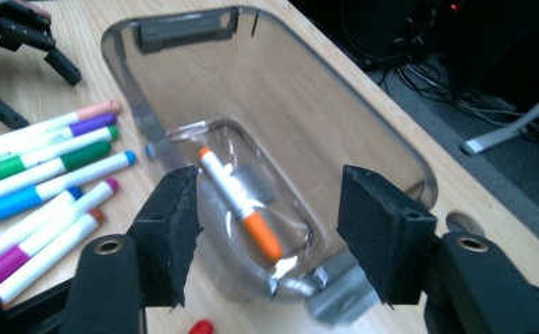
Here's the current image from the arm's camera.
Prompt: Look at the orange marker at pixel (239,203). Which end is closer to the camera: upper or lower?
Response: lower

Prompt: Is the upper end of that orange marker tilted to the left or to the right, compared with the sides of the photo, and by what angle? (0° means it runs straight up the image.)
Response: 36° left

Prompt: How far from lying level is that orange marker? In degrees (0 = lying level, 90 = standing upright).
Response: 3°

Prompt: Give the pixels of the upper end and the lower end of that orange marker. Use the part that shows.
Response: (201,149) and (279,258)

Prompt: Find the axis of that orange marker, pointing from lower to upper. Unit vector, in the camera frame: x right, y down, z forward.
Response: x=-0.59, y=-0.71, z=0.38

